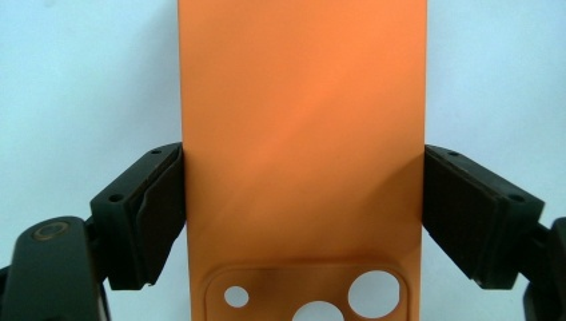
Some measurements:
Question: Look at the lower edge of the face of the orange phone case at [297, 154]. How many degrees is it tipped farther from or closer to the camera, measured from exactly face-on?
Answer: 4° farther.

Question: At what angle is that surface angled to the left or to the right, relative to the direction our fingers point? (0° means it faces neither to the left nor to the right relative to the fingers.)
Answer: 0°.

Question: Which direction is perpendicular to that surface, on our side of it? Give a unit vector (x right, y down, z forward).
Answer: x=0.00, y=0.08, z=-1.00

